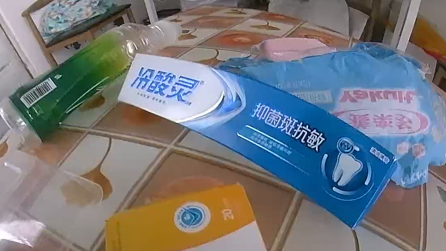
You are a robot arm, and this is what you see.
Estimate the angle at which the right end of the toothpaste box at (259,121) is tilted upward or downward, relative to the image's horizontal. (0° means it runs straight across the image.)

26° down.

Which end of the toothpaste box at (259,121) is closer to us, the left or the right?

Right.

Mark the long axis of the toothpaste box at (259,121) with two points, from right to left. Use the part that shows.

(378,197) and (127,74)

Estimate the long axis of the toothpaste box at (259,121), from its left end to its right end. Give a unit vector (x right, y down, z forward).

[0.76, 0.39, -0.52]

